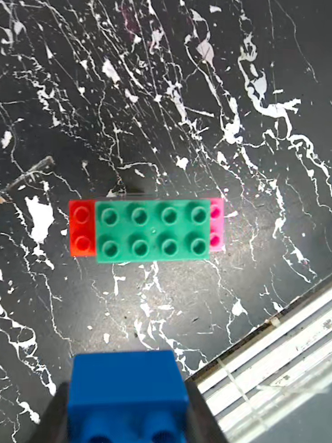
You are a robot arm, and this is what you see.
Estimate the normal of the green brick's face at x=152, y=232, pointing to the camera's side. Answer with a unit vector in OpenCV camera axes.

x=0.20, y=0.06, z=-0.98

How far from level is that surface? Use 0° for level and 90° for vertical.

3°

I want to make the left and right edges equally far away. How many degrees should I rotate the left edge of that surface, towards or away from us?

Turn it away from us by 9°

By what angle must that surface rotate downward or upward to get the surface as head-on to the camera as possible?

Turn it up by 5°

